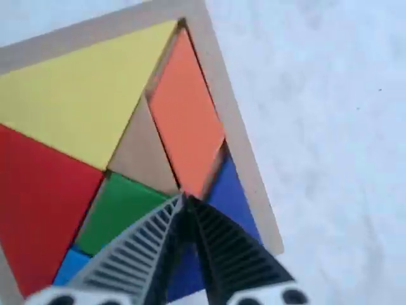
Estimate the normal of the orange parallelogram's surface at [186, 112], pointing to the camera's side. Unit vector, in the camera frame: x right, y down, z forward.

[0.10, 0.06, -0.99]

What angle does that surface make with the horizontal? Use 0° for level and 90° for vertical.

1 degree.

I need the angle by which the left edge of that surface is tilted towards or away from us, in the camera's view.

Towards us by 2 degrees.

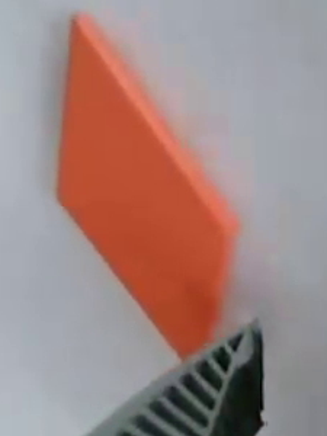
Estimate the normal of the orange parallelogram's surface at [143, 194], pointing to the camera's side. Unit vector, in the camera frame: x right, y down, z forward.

[-0.33, 0.35, -0.88]

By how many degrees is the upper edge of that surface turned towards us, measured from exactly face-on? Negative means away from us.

20

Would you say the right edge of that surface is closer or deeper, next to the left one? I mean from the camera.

Closer.

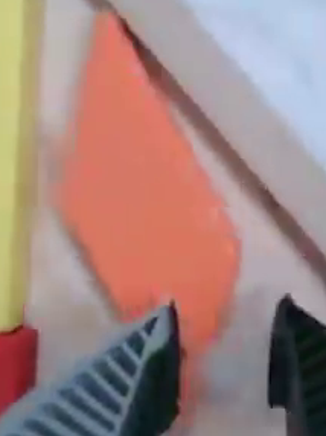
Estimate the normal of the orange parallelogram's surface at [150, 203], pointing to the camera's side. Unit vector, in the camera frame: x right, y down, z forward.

[-0.16, 0.12, -0.98]

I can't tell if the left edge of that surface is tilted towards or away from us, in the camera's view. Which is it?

Away from us.

